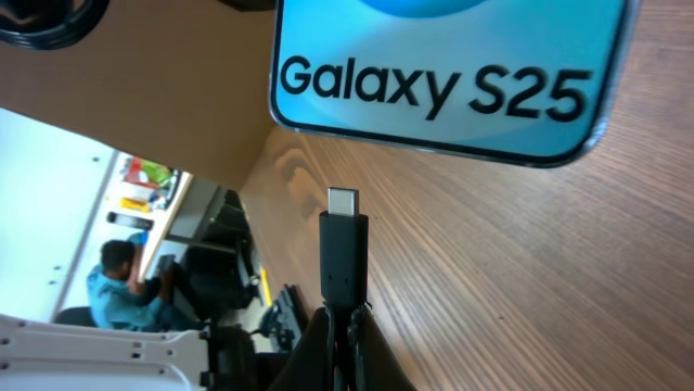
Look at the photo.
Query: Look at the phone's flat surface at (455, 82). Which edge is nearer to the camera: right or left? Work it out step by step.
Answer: Normal (right, down, forward): [-0.42, 0.12, -0.90]
Result: Right.
